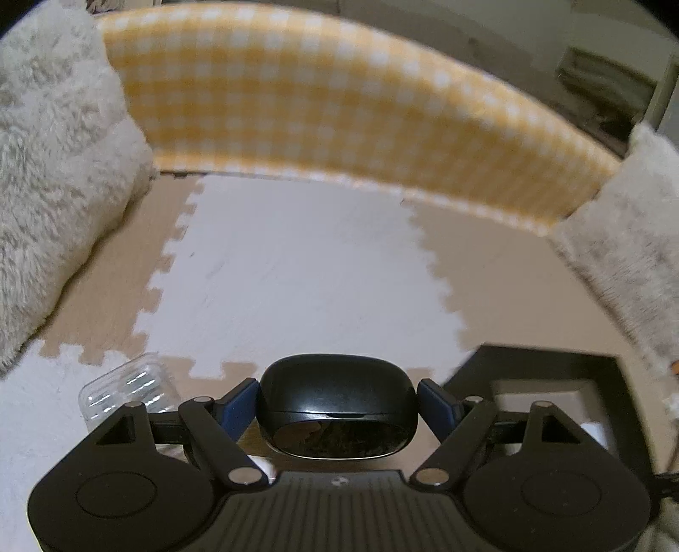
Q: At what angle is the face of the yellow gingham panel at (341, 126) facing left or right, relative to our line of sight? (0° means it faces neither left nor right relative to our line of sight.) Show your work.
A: Normal (right, down, forward): x=0.02, y=0.85, z=-0.53
Result: 2° right.
